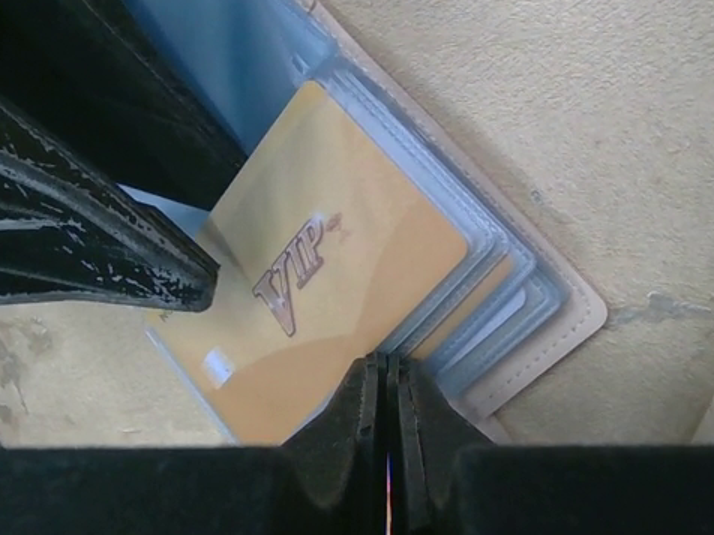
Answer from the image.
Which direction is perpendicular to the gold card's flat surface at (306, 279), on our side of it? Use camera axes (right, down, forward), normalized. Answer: [-0.47, 0.17, -0.87]
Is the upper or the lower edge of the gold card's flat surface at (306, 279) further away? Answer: Lower
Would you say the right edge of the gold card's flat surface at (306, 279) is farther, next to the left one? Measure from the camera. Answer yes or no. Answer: No
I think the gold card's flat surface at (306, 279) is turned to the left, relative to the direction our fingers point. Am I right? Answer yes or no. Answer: Yes
